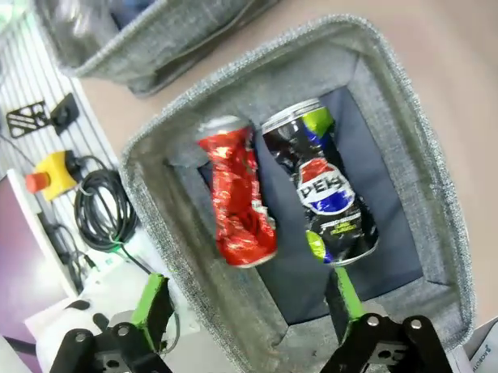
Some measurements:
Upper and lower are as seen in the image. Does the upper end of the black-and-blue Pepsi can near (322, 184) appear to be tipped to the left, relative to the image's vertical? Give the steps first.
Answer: Ends: upper (288, 107); lower (352, 262)
Result: yes
